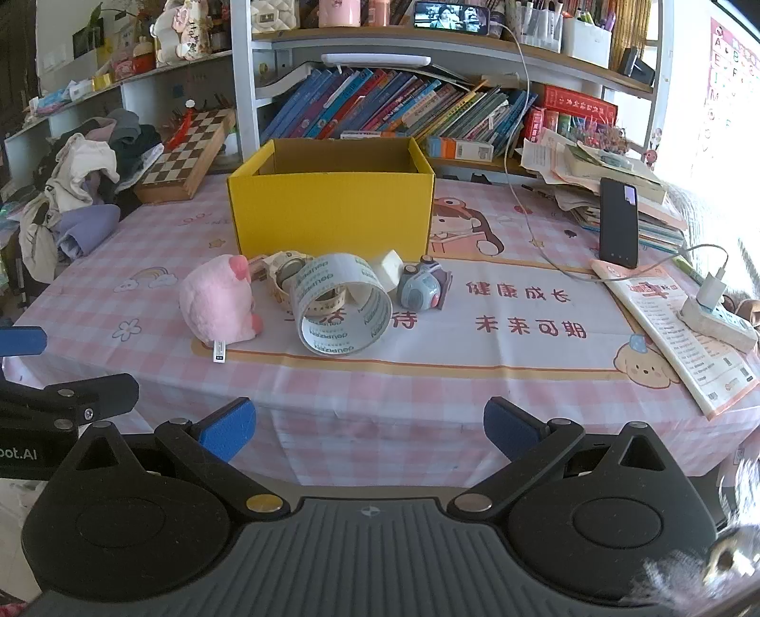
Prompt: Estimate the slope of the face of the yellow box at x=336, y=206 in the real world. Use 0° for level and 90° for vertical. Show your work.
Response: Normal (right, down, forward): (0.02, 0.64, -0.77)
Up: (0.03, -0.77, -0.64)
Result: 90°.

